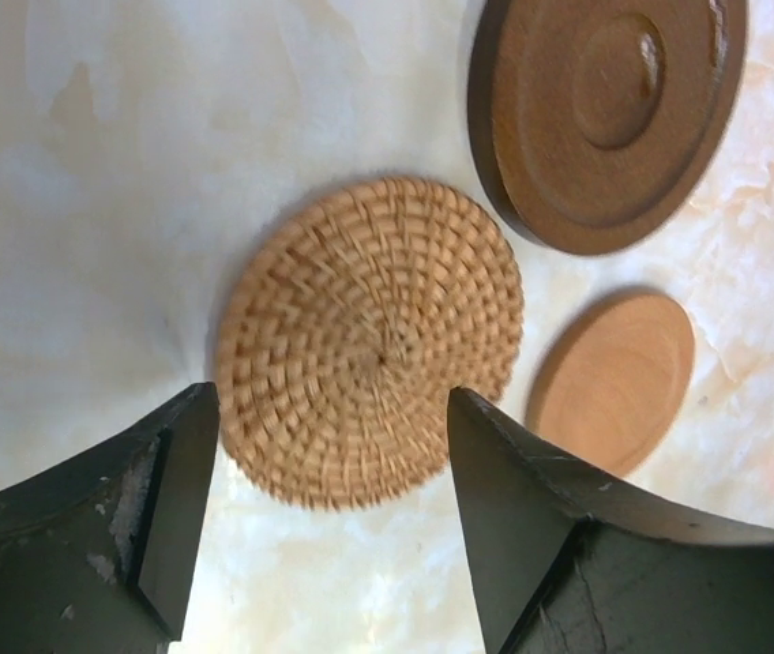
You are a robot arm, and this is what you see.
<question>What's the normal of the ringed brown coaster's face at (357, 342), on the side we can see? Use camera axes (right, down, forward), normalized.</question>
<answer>(0.52, 0.32, -0.79)</answer>
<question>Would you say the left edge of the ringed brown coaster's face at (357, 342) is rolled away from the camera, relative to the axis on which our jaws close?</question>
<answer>no</answer>
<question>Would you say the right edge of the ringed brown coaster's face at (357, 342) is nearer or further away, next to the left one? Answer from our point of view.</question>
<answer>further away</answer>
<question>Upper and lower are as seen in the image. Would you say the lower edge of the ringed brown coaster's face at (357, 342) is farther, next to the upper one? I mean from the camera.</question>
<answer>yes</answer>
